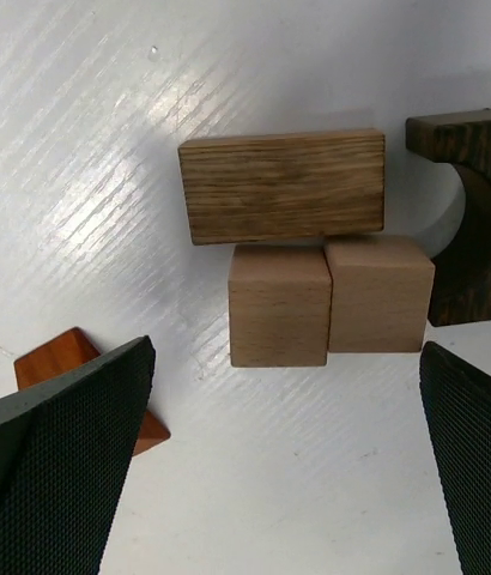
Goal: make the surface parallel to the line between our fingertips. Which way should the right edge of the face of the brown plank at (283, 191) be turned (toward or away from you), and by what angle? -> Turn it 5° toward me.
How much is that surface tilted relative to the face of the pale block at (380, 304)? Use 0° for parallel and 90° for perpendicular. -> 4°.
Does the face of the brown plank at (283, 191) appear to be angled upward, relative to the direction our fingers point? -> Yes.
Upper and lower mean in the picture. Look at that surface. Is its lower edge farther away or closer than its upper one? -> Farther away.
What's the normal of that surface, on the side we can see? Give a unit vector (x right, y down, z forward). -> [-0.03, 0.39, -0.92]
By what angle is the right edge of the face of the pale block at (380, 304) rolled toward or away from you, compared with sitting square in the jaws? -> 3° away.
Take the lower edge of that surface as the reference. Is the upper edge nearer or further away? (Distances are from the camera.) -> Nearer.
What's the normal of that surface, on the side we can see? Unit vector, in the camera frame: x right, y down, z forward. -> [-0.08, 0.34, -0.94]
